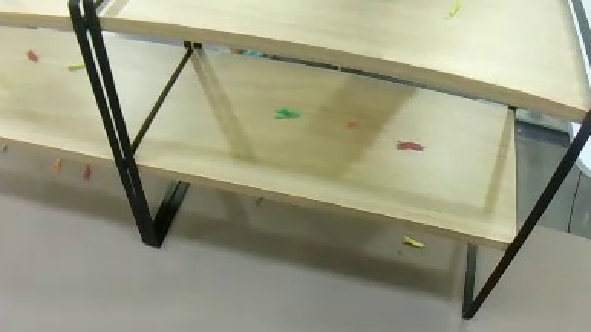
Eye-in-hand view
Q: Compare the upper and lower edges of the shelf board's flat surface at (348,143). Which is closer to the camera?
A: lower
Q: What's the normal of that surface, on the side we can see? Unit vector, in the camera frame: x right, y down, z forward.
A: x=0.03, y=-0.64, z=-0.77
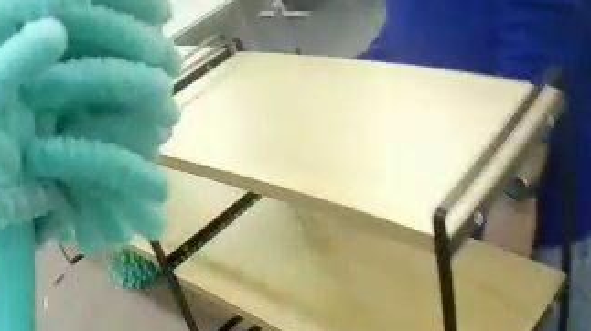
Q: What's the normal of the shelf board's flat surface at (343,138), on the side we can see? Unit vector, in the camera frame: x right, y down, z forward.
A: x=-0.28, y=-0.82, z=-0.51
